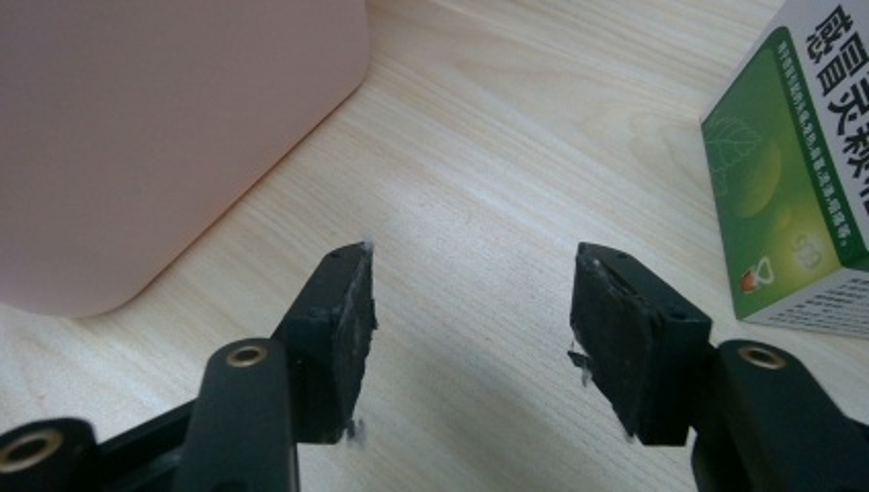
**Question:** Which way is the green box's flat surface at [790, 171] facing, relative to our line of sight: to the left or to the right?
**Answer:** left

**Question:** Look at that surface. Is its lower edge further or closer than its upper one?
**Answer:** closer

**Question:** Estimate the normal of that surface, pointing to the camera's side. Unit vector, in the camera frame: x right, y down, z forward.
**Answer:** [-0.99, -0.11, 0.03]

